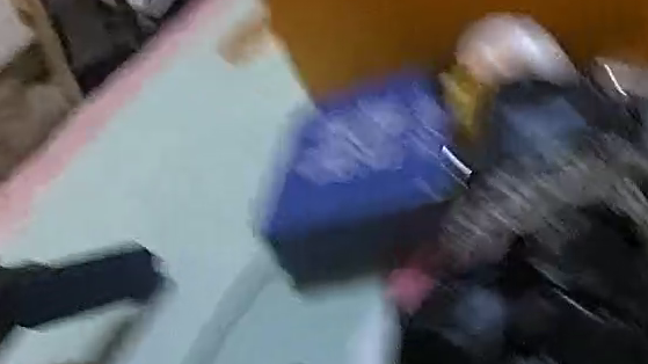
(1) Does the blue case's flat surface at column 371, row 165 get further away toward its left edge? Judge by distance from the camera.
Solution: Yes
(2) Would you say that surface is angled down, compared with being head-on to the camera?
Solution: No
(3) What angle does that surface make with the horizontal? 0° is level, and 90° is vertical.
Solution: 4°
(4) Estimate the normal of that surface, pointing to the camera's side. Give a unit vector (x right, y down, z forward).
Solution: [-0.49, -0.69, -0.54]
